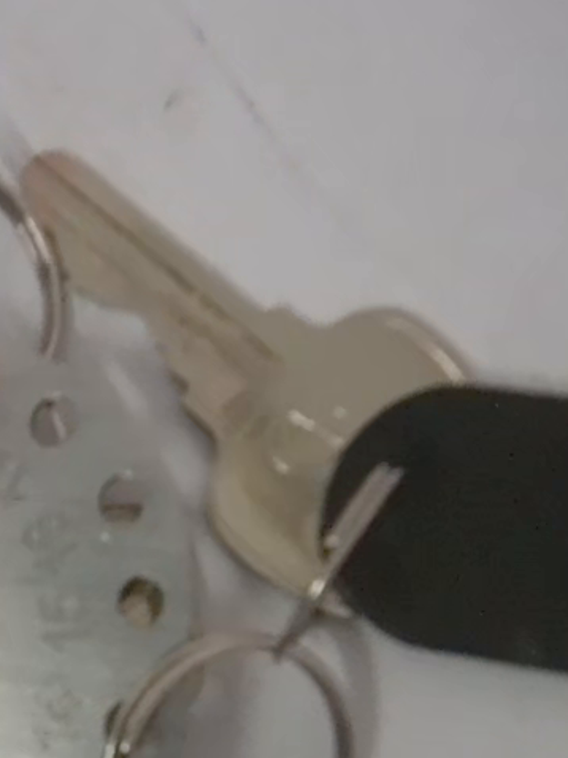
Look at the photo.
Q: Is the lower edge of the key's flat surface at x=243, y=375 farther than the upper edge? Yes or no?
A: no
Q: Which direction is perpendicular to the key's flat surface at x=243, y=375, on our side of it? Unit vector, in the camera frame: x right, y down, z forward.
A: (0.02, -0.31, -0.95)
